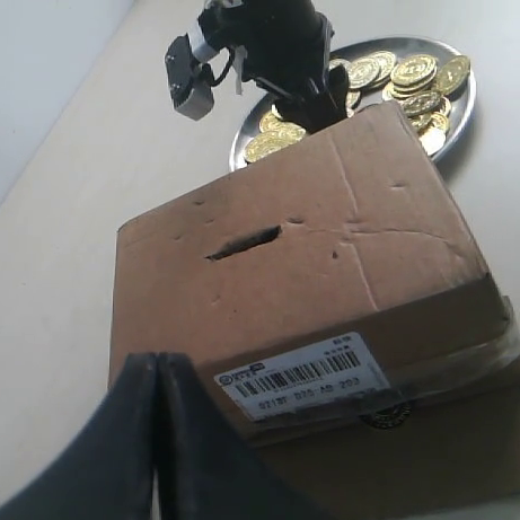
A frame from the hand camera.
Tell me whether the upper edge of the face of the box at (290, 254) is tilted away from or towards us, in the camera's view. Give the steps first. Normal (right, down, forward): [-0.39, -0.56, -0.72]
Result: Away from us.
